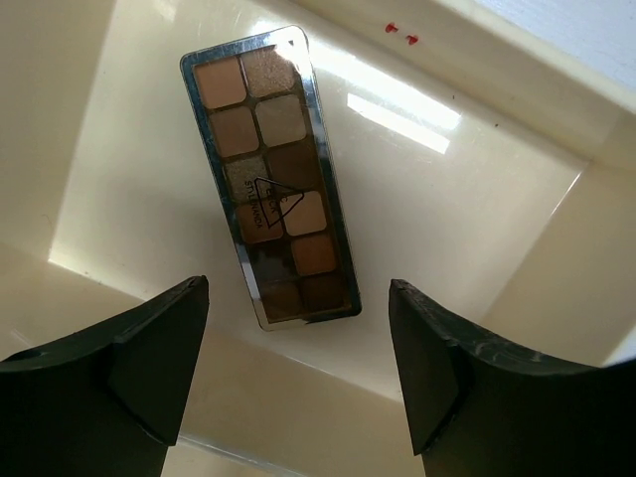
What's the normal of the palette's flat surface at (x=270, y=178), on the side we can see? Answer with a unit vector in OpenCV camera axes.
(0.05, 0.31, -0.95)
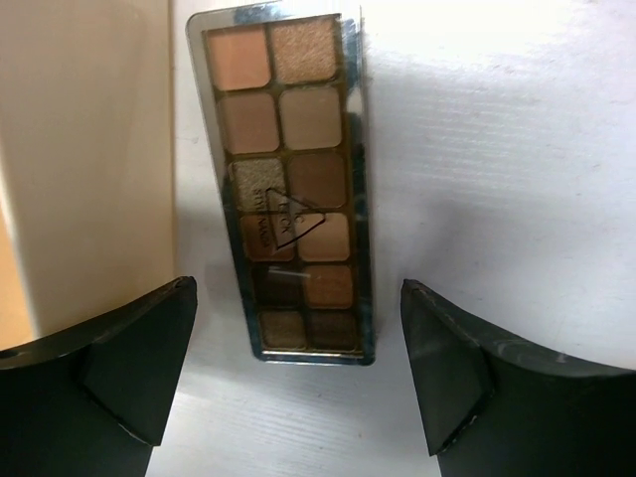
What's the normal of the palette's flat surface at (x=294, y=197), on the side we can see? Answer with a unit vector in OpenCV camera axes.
(-0.18, 0.41, -0.89)
